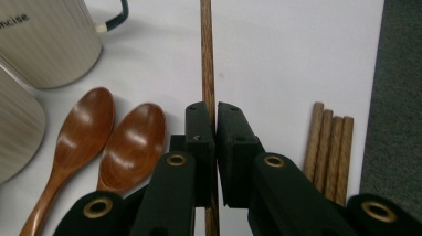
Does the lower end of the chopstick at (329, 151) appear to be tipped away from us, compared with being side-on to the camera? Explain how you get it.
Ends: lower (328, 203); upper (329, 101)
Axis, upper to lower (right, down, forward): x=-0.25, y=0.85, z=-0.47
Result: No.
